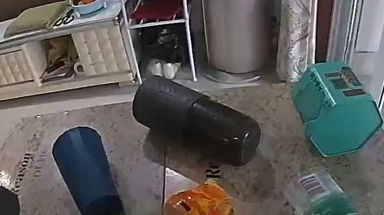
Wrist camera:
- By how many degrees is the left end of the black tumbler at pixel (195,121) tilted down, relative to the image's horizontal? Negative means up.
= -27
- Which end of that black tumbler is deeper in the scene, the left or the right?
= Left
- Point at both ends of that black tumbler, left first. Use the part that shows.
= (136,91) and (255,152)
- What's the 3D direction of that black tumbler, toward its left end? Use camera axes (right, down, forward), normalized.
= [-0.81, -0.40, 0.44]
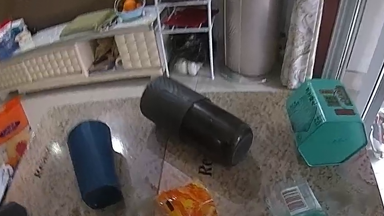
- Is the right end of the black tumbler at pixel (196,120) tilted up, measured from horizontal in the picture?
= No
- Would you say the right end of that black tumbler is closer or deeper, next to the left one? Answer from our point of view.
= Closer
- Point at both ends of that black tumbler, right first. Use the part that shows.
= (247,153) and (145,87)
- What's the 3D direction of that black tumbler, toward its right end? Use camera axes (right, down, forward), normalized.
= [0.74, 0.47, -0.48]
